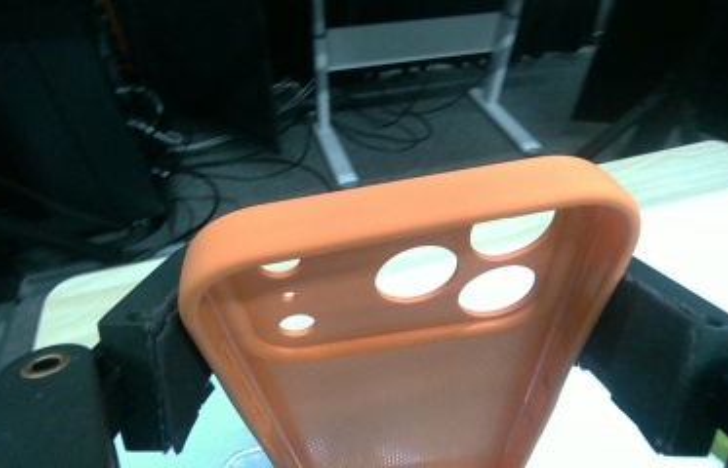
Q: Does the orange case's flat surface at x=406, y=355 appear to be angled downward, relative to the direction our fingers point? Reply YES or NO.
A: YES
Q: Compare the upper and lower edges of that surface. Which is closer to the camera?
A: upper
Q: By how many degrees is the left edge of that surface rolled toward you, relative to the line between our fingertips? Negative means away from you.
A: 6
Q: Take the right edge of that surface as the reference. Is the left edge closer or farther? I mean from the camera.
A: closer
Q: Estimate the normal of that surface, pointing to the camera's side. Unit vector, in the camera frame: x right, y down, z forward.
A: x=0.12, y=0.58, z=-0.81
